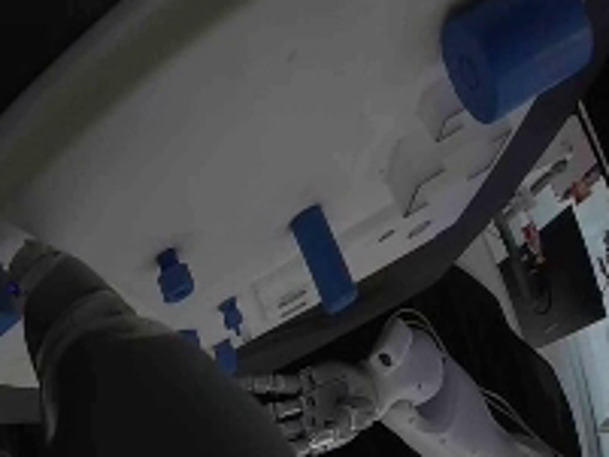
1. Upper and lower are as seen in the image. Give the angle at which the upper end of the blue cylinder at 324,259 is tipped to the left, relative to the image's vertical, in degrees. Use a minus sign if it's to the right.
24
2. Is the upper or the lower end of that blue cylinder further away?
Upper
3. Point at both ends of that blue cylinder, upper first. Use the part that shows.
303,213 and 344,306
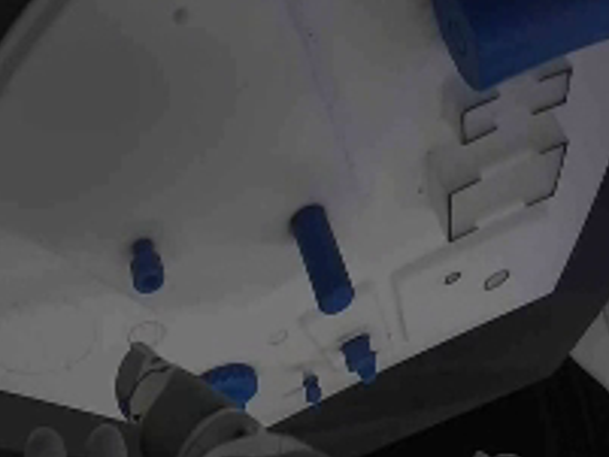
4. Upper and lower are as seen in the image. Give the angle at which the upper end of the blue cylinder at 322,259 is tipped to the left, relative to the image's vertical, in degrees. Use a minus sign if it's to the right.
20
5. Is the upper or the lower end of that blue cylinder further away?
Upper
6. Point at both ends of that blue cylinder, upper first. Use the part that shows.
303,208 and 340,312
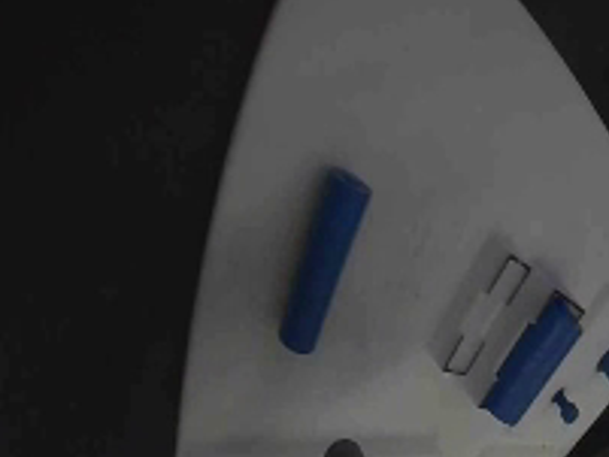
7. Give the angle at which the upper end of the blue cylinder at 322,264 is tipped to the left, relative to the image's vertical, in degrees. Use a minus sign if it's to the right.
-19
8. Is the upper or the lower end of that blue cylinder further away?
Lower
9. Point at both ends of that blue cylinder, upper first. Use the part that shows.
354,176 and 293,351
